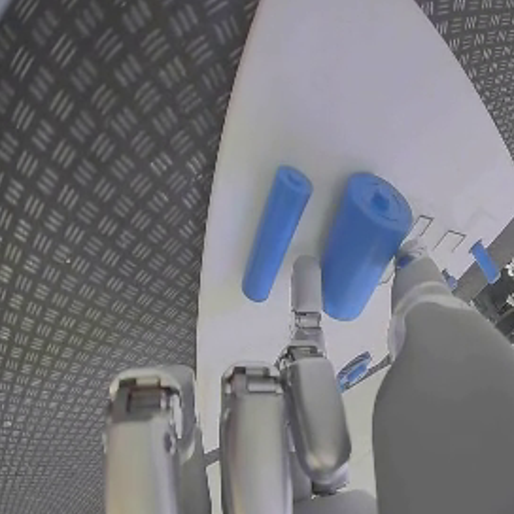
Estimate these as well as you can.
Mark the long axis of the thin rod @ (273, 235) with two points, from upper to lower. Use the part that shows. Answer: (298, 170) and (252, 300)
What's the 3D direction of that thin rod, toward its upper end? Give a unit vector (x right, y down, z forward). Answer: [0.29, -0.74, -0.60]
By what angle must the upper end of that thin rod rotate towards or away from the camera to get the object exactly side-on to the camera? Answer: turn it 34° away from the camera
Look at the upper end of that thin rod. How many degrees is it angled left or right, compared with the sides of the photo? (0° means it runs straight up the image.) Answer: 20° right
